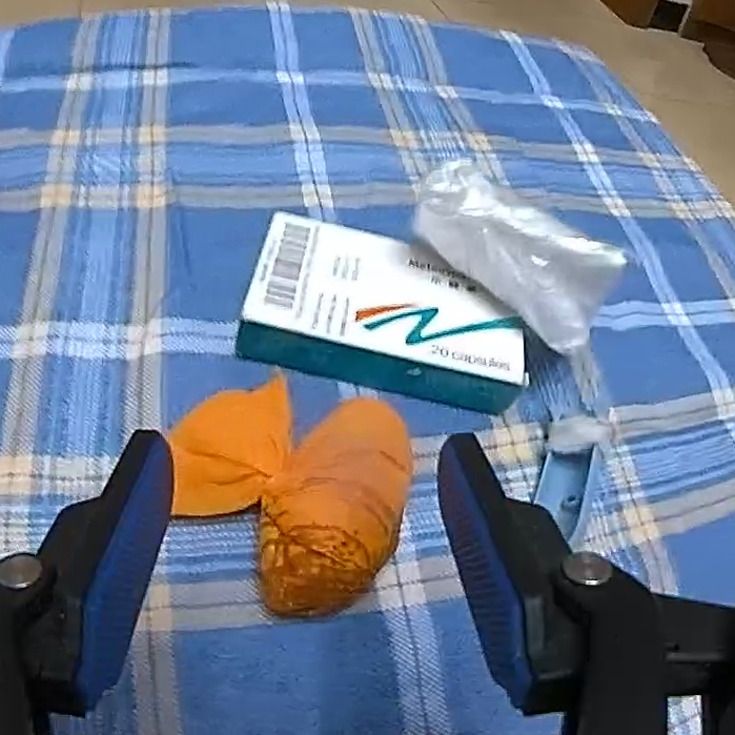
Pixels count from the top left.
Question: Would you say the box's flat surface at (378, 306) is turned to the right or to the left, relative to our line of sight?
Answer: to the right

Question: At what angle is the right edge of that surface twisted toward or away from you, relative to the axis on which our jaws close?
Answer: 8° away from me

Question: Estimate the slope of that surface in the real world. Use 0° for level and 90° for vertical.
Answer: 0°

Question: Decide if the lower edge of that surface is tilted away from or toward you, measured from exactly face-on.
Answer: toward me

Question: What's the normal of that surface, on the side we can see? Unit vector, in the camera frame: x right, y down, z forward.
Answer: (0.22, -0.55, -0.81)

